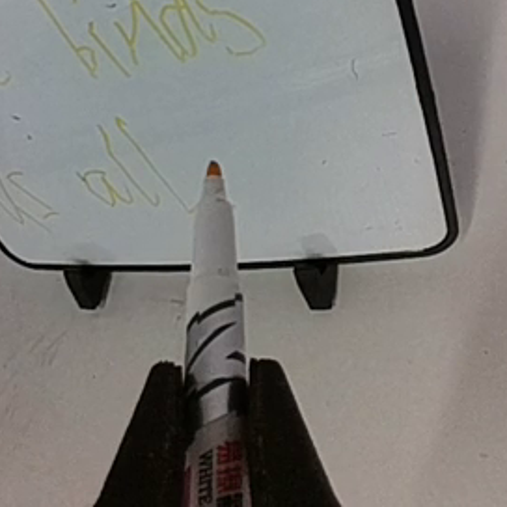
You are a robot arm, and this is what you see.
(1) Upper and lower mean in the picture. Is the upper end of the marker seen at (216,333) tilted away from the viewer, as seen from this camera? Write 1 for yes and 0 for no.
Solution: 1
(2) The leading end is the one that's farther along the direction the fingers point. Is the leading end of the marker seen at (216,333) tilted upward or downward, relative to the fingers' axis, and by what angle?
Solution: 4 degrees downward.
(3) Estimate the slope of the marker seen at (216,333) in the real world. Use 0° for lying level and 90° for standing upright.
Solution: 24 degrees.
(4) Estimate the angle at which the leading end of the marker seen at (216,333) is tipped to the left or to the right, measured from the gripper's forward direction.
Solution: 0 degrees.
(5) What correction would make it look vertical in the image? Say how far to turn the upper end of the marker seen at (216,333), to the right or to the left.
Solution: 0 degrees.
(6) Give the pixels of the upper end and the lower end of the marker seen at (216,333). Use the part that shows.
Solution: (215,161) and (216,506)
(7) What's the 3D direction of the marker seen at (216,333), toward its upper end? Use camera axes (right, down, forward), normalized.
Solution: x=-0.05, y=-0.64, z=0.76
